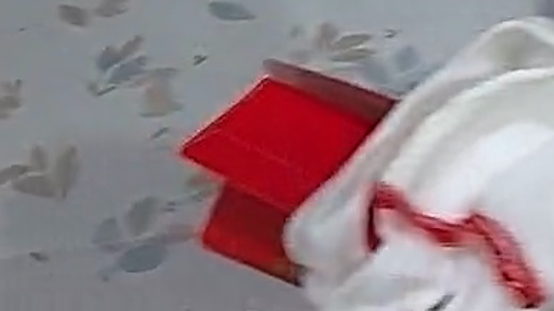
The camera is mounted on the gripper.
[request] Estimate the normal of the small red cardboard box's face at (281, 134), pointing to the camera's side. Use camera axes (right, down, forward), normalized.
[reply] (-0.14, -0.74, -0.66)
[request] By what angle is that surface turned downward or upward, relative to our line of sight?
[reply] 50° upward.
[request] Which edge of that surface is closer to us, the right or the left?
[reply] The right edge.
